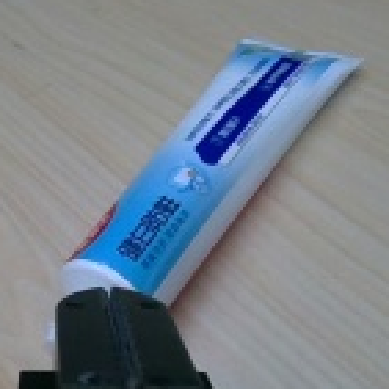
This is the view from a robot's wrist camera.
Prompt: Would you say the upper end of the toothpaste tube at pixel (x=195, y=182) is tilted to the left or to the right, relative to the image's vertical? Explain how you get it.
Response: Ends: upper (x=318, y=28); lower (x=89, y=315)
Result: Right.

